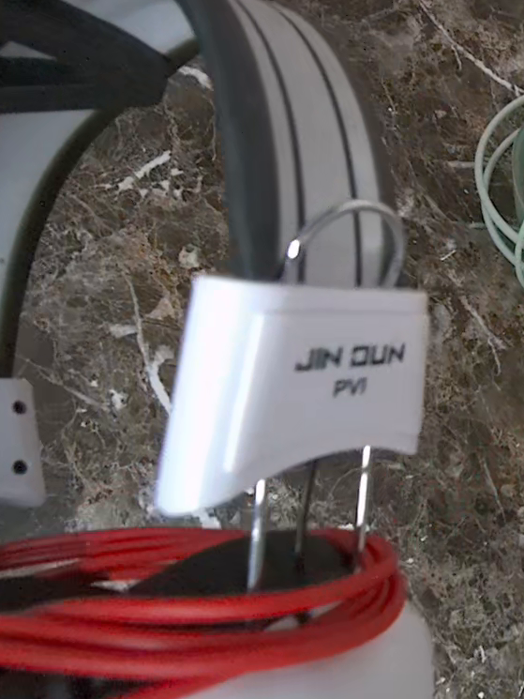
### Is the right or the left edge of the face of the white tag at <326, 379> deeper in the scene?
right

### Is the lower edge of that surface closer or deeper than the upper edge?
deeper

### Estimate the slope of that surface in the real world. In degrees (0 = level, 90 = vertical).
56 degrees

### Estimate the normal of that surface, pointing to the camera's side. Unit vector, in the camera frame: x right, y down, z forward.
x=0.54, y=0.16, z=-0.83

